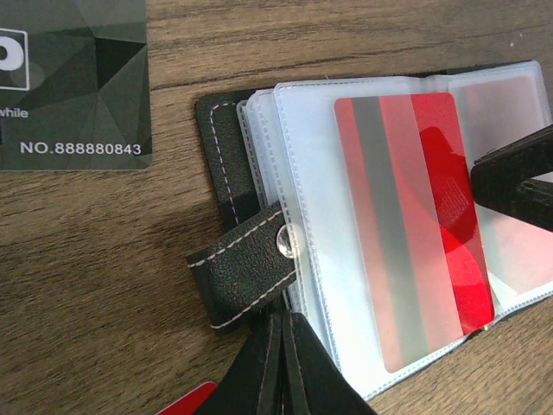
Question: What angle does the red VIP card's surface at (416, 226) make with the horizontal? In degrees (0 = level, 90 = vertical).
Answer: 2°.

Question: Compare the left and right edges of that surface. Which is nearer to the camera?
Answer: The left edge.

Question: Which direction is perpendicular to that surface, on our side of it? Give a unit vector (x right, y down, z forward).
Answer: (0.40, -0.06, -0.91)

